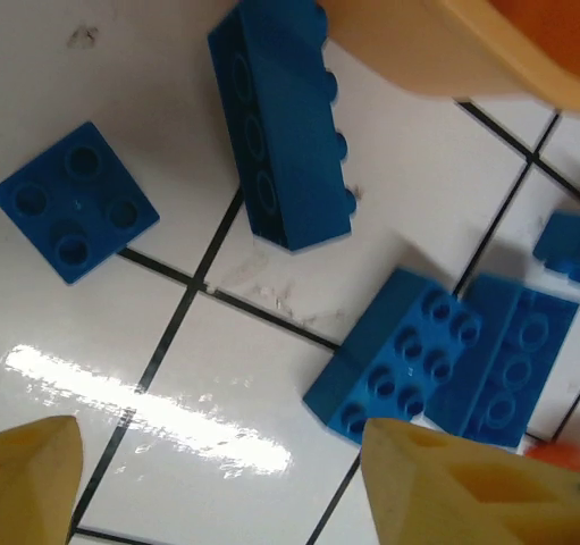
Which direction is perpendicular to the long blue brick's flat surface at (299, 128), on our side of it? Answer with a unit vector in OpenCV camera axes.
x=0.38, y=0.22, z=-0.90
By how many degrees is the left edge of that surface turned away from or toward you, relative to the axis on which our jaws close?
13° toward
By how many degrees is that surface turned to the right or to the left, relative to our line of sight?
23° right
